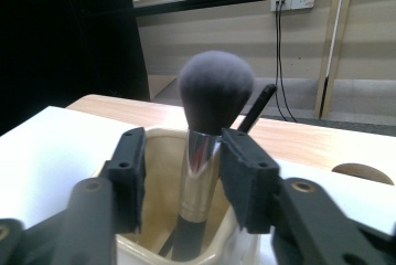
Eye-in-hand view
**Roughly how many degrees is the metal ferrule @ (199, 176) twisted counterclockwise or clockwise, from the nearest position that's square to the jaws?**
6° clockwise

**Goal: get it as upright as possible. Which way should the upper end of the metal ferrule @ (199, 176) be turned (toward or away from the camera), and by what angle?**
turn it 21° toward the camera

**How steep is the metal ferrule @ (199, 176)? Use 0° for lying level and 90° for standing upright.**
63°

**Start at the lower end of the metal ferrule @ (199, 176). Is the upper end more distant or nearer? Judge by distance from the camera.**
nearer

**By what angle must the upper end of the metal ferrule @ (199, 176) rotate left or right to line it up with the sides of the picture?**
turn it 10° left

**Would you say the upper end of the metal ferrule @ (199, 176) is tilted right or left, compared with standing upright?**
right

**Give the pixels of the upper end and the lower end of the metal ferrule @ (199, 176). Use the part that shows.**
(206, 133) and (191, 221)

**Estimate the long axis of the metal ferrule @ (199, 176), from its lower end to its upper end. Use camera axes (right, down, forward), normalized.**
x=0.15, y=-0.96, z=-0.24

